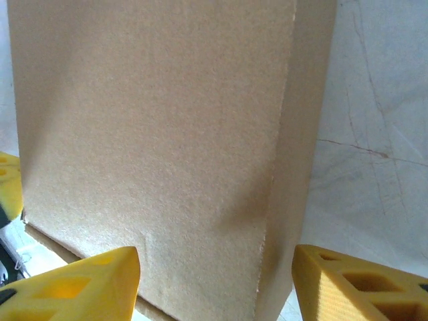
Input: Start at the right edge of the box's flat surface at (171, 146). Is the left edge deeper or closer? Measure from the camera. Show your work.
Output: Normal (right, down, forward): x=-0.53, y=0.15, z=-0.83
Result: Deeper.
